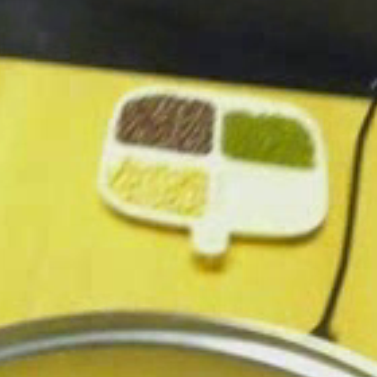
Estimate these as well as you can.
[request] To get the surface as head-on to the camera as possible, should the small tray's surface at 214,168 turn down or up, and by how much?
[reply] turn it down by 48 degrees
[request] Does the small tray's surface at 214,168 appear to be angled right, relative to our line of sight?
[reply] yes
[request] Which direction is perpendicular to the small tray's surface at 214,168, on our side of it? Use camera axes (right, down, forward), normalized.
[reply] [0.15, -0.71, -0.69]
